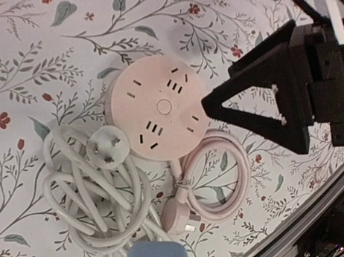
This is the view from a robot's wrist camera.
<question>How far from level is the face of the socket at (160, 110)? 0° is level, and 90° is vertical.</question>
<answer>0 degrees</answer>
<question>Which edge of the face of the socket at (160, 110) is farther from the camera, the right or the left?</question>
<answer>right</answer>
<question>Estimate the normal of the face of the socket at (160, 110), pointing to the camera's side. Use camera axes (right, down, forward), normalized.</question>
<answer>[0.44, -0.04, -0.90]</answer>
